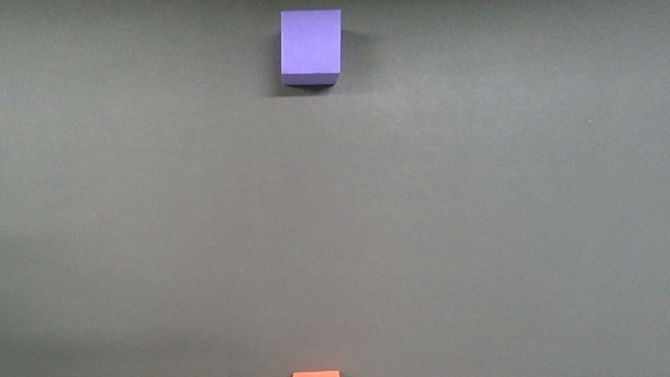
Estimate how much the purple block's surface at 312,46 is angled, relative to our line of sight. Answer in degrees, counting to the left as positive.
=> -1
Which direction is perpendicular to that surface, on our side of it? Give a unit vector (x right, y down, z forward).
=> (0.06, 0.04, -1.00)
